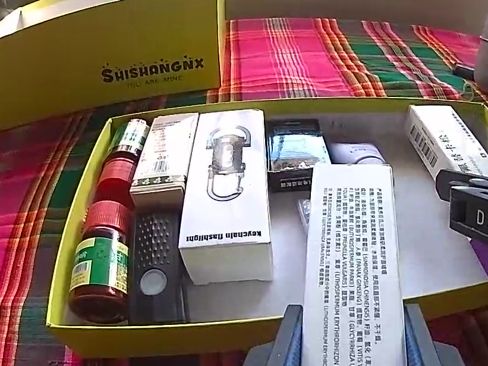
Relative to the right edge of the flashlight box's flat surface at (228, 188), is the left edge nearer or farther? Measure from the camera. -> farther
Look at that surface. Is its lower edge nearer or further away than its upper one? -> nearer
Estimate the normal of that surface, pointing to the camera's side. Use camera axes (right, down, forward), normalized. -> (-0.07, -0.73, -0.68)
